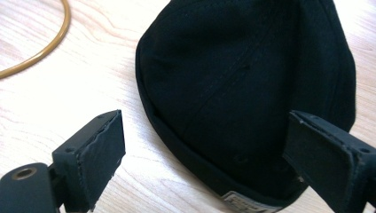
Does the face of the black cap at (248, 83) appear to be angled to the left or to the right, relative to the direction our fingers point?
left

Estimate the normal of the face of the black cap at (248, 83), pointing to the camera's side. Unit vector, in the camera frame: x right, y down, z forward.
x=-0.28, y=0.06, z=-0.96

